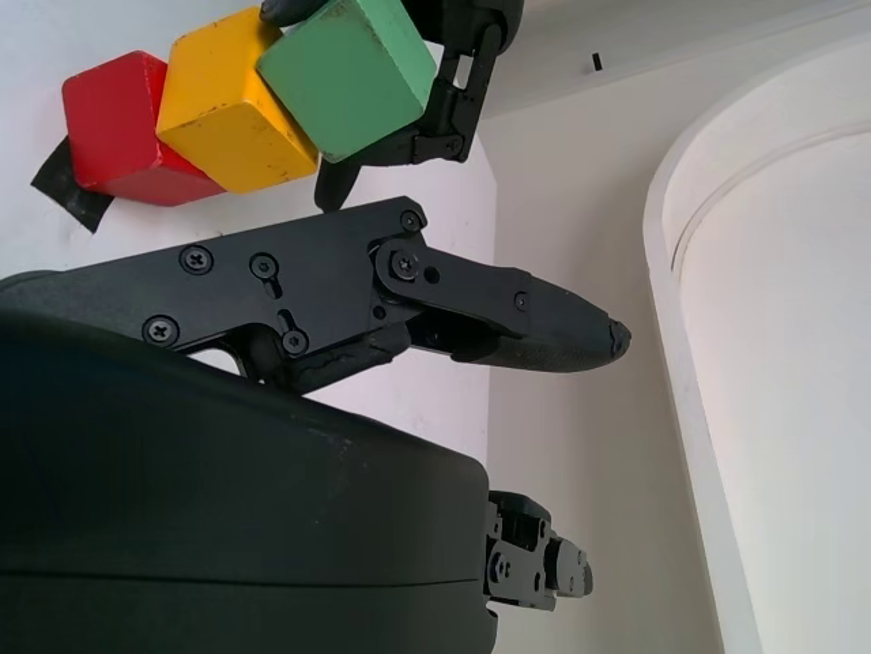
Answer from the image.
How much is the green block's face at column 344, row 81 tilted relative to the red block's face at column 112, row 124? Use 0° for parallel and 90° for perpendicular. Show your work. Normal (right, down, forward): [-0.05, 0.78, -0.62]
Other normal: [-0.33, 0.07, -0.94]
Result: 49°.
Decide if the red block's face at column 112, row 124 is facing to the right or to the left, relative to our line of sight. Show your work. Normal (right, down, forward): [-0.33, 0.07, -0.94]
Result: Left.
